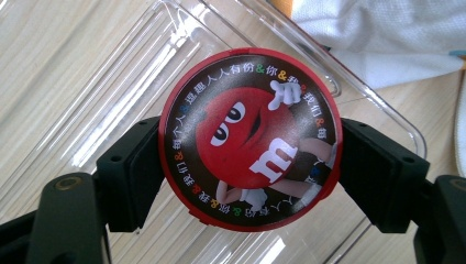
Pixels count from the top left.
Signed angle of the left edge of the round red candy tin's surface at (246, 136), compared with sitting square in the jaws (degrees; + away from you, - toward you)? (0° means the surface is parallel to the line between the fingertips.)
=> 2
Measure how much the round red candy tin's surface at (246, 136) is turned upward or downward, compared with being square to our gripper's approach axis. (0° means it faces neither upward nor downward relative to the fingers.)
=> Up by 14°
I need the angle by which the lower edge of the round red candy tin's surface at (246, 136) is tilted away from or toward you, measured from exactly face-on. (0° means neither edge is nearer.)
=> Away by 5°
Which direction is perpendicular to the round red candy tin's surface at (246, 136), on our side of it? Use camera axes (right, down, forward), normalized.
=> x=-0.04, y=0.06, z=-1.00
